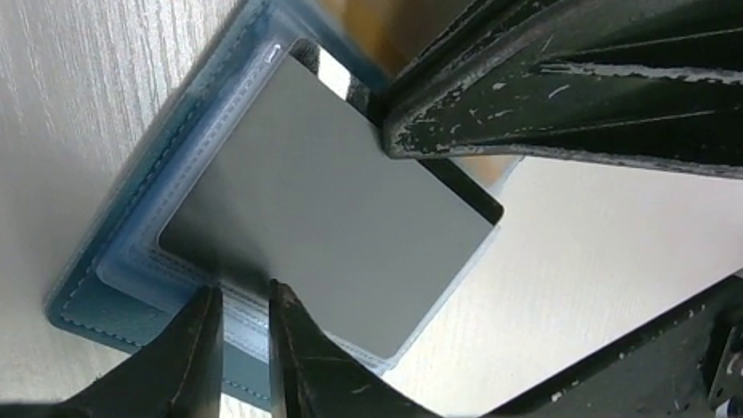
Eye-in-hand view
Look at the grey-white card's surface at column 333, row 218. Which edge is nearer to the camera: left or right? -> left
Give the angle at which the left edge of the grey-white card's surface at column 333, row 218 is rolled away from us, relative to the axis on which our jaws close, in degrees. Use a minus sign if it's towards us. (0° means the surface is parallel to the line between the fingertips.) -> -23
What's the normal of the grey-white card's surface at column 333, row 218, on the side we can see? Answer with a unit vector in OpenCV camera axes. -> (0.54, 0.36, -0.76)
